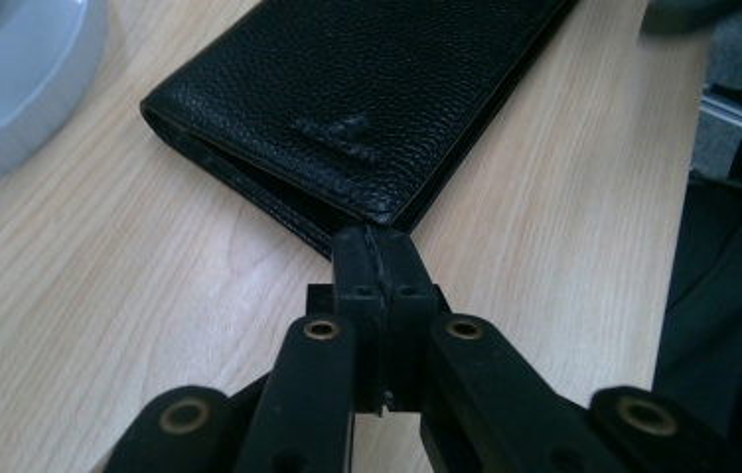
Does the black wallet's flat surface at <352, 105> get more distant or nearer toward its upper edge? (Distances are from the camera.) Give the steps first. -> Normal (right, down, forward): x=0.15, y=-0.42, z=-0.90
Result: More distant
